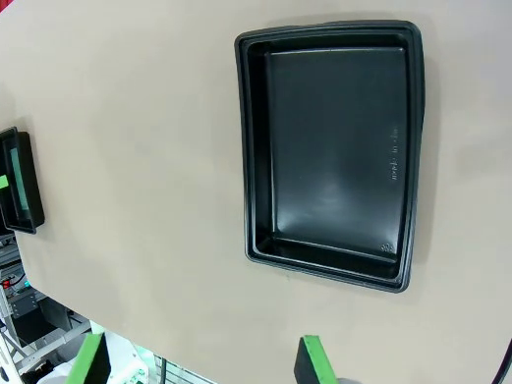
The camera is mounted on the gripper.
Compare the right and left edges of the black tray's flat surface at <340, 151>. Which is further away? Left.
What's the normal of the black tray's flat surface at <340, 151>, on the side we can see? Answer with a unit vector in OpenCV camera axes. x=-0.46, y=0.21, z=-0.86
